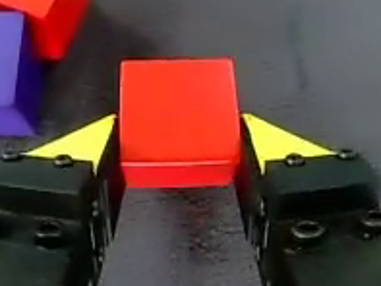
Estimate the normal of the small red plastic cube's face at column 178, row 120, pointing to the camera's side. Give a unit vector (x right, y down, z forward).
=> [0.04, -0.30, -0.95]
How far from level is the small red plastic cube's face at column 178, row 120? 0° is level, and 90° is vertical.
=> 5 degrees.
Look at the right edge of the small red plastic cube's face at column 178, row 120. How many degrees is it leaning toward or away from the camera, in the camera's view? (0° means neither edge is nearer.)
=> 1 degree away.
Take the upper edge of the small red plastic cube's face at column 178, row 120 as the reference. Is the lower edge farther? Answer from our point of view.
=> No.
